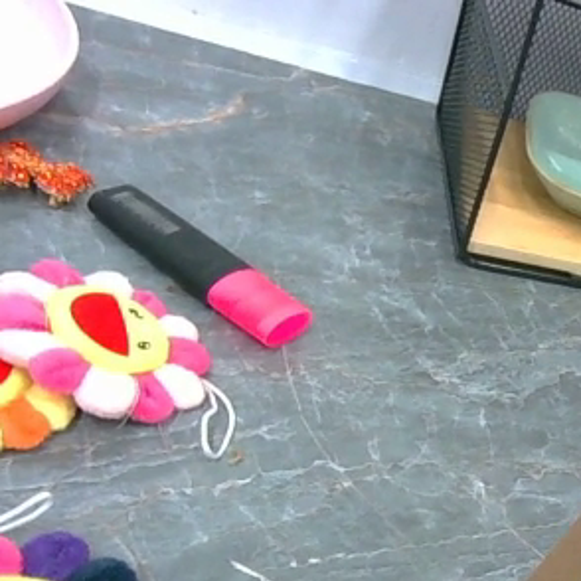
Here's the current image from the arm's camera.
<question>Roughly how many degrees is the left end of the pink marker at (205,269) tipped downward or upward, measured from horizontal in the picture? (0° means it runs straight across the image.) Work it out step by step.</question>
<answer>Ends: left (96,190); right (299,337)
Result: 36° up</answer>
